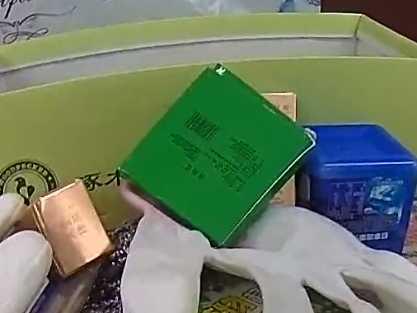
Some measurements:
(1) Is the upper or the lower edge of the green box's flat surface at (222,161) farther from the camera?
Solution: Upper.
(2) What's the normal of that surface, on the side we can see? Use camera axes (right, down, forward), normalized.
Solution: (-0.10, -0.34, -0.94)
